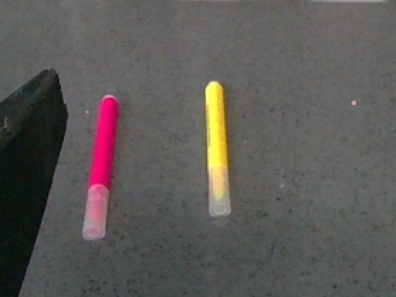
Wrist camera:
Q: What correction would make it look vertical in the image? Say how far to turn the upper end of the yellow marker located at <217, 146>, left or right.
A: turn it 3° right
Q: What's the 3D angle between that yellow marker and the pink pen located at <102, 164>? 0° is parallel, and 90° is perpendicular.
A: 2°
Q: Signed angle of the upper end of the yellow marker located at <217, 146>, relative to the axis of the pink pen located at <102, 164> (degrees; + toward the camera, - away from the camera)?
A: -1
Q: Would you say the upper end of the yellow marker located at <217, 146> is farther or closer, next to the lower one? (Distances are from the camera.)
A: farther
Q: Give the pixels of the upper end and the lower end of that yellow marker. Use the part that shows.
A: <213, 81> and <220, 216>
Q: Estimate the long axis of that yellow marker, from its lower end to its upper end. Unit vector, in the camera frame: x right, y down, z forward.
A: (-0.02, -0.75, 0.66)
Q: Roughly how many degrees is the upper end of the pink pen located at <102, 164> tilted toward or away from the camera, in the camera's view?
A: 39° away from the camera
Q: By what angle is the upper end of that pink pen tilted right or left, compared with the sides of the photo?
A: 7° right
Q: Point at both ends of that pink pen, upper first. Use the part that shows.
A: <110, 95> and <93, 239>
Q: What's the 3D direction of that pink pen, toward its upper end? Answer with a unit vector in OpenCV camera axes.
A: (-0.05, -0.76, 0.65)
